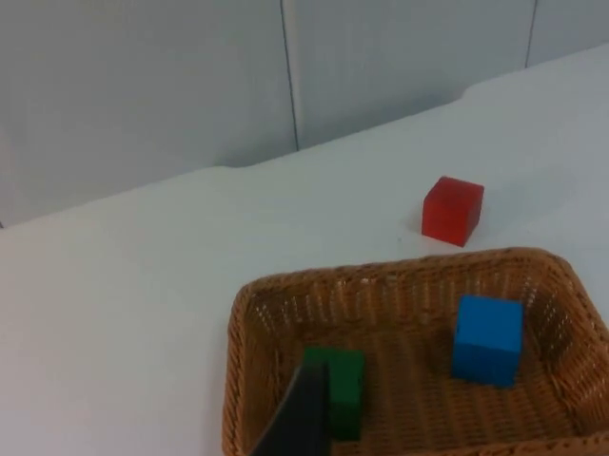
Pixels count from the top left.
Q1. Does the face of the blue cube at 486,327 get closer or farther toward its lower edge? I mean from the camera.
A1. Closer

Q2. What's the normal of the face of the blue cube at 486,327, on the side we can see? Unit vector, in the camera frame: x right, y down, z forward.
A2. (-0.10, -0.75, -0.66)

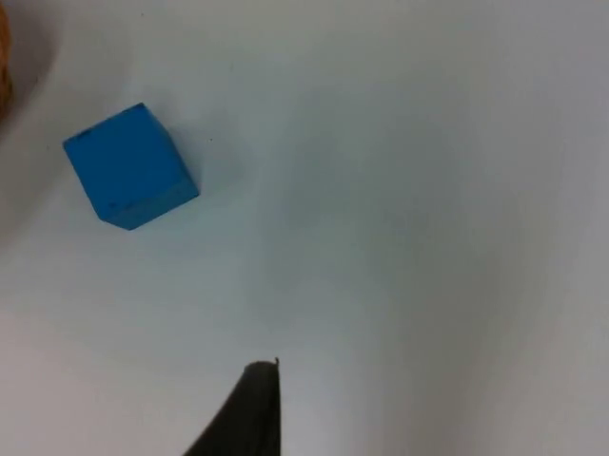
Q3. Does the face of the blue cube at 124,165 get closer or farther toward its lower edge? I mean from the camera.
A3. Closer

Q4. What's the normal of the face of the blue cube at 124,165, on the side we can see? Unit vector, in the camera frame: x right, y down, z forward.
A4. (-0.04, -0.15, -0.99)

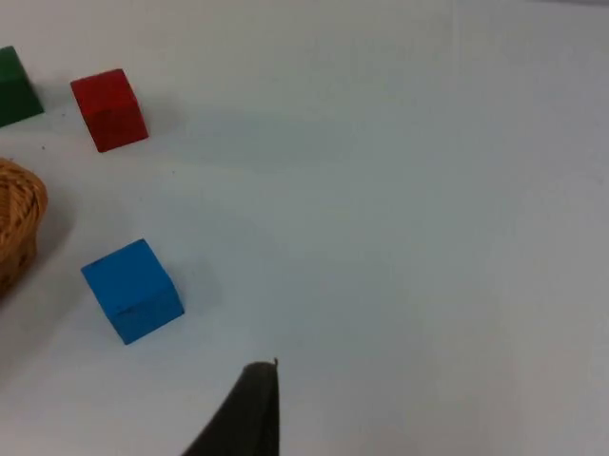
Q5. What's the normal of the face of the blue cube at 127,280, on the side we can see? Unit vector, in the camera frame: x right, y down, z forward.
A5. (-0.01, -0.58, -0.82)

